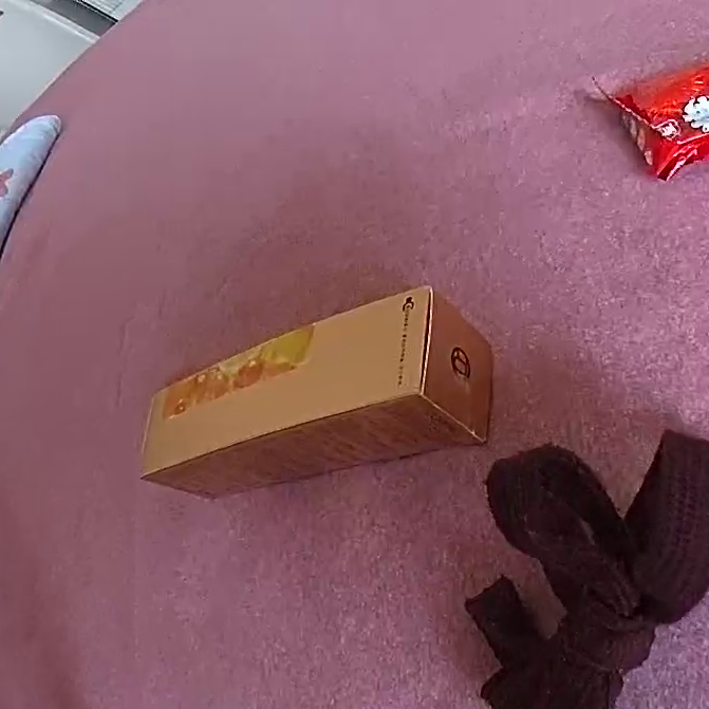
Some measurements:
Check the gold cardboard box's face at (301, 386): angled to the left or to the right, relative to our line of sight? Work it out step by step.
Normal (right, down, forward): (-0.62, -0.41, -0.67)
Result: left
